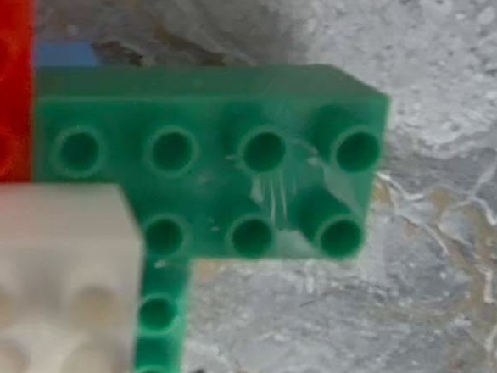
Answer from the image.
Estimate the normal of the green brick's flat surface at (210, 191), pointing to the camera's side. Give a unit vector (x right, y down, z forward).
(0.40, 0.33, -0.85)

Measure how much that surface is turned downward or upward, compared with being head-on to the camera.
Downward by 21 degrees

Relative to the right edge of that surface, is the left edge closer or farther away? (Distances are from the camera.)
Closer

